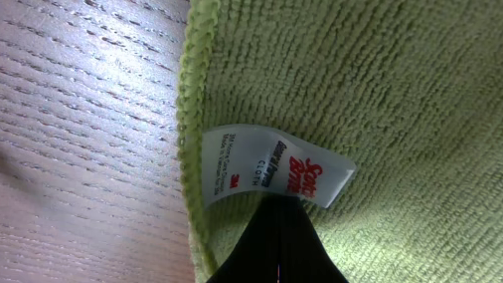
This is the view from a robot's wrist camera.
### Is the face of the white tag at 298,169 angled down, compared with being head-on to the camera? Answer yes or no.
Yes.

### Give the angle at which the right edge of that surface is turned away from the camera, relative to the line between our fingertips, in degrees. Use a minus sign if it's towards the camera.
-2

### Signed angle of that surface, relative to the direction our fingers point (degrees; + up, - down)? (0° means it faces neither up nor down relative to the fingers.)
-5

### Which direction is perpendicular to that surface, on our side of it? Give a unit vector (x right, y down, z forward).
[-0.11, 0.59, -0.80]

